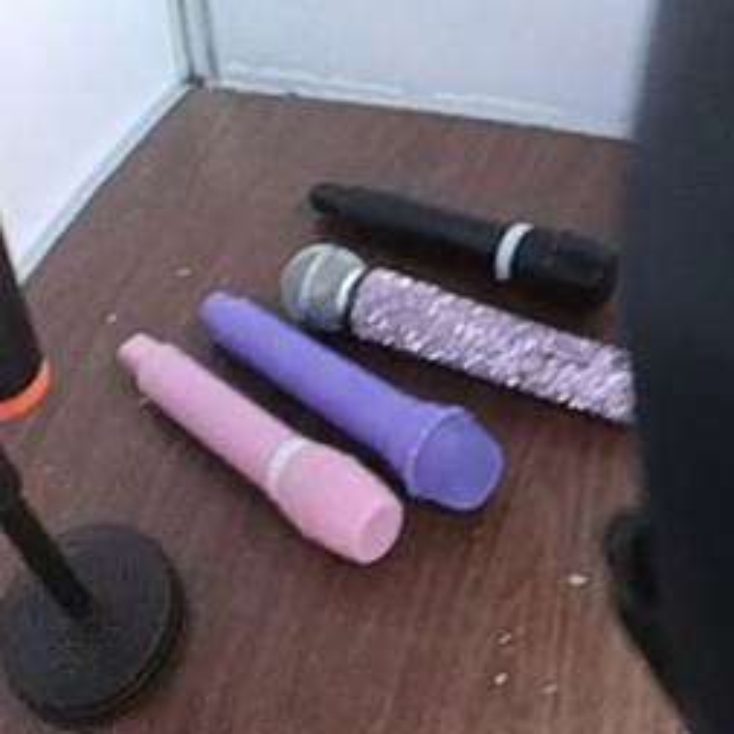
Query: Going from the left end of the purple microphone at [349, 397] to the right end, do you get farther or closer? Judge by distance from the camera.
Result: Closer
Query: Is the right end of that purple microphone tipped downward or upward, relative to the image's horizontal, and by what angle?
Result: 32° down
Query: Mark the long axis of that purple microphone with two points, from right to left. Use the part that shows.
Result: [496, 488] and [205, 302]
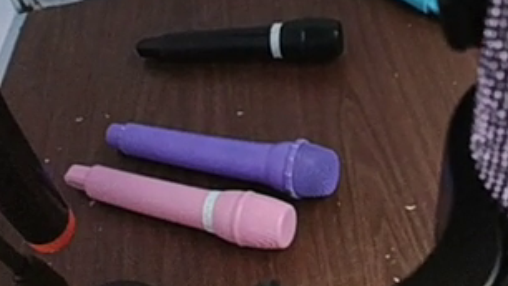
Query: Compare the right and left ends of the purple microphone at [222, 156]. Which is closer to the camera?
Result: Right
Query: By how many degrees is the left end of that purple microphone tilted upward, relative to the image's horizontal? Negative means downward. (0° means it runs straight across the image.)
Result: 11
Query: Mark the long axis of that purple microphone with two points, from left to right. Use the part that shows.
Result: [106, 132] and [339, 175]
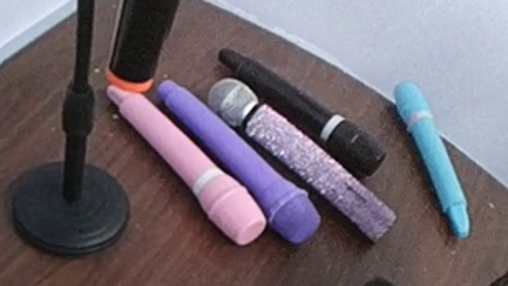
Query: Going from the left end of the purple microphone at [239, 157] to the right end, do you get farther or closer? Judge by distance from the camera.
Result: Closer
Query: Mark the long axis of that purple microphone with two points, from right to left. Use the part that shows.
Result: [312, 235] and [160, 85]
